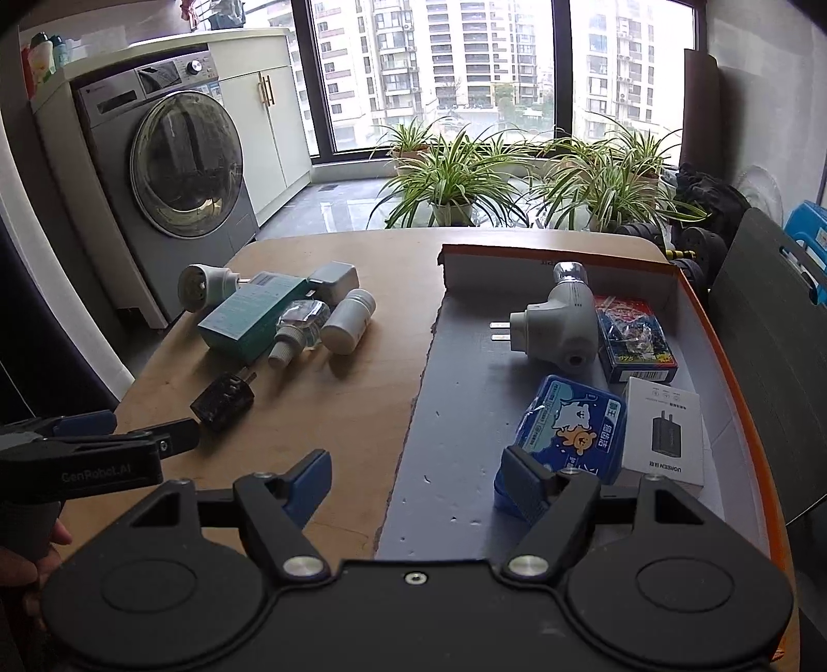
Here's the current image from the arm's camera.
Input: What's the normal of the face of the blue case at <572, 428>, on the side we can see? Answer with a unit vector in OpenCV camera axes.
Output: [-0.10, -0.75, -0.65]
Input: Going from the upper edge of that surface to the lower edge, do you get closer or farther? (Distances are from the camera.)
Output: closer
